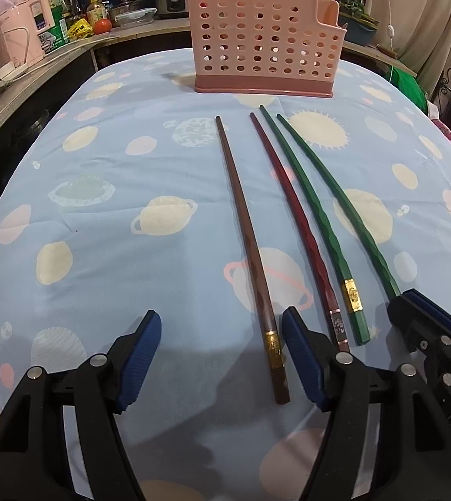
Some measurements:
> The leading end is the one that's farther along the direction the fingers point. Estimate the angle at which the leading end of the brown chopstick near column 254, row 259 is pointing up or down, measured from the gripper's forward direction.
46° up
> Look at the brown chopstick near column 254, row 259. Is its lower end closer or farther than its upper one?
closer
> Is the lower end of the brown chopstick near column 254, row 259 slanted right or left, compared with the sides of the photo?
right
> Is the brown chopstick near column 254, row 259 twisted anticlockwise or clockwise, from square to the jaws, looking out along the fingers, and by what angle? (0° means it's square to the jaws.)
11° anticlockwise
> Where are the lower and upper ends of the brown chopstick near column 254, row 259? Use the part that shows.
column 282, row 404 and column 217, row 116
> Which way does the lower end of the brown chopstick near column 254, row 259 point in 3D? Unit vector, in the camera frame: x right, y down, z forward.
(0.15, 0.87, -0.46)
